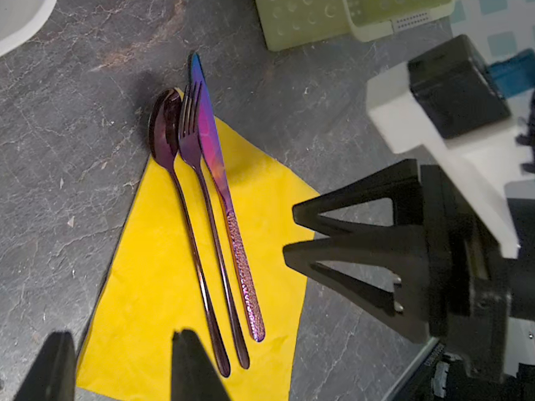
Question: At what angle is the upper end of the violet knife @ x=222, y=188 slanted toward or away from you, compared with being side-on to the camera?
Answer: toward by 14°

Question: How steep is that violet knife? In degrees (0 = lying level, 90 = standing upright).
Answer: 0°

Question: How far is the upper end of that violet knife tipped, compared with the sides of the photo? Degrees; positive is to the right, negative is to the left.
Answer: -14

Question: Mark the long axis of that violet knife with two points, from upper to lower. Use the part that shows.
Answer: x=190, y=53 and x=260, y=341

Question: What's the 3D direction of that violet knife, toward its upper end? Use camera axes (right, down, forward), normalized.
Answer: [-0.21, -0.94, -0.26]

